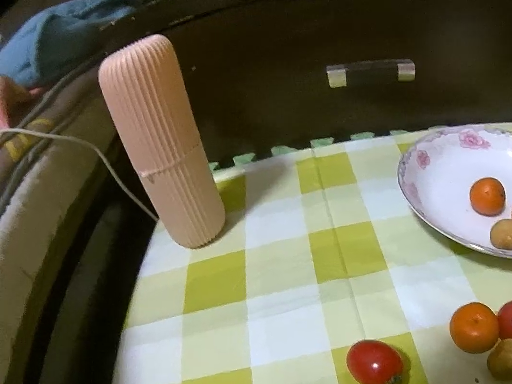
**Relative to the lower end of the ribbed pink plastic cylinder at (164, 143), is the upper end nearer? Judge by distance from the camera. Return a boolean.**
true

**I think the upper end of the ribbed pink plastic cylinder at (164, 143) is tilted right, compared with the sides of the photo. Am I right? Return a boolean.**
false

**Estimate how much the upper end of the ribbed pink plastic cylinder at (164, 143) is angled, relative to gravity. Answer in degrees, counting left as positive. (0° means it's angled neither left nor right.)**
-4

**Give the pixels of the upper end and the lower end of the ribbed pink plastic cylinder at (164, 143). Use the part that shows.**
(136, 41) and (202, 245)

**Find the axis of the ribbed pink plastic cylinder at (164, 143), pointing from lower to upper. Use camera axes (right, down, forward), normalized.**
(-0.20, -0.80, -0.56)

